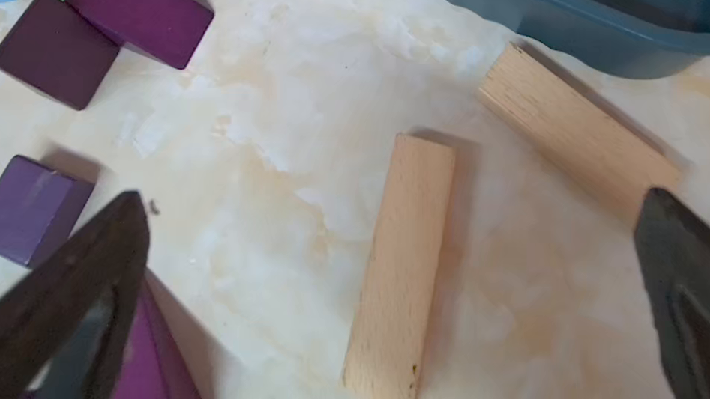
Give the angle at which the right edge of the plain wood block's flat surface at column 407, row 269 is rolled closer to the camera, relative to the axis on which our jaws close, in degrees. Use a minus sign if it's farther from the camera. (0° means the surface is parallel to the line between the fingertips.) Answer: 5
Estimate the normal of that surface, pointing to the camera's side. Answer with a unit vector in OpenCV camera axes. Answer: [-0.13, -0.13, -0.98]
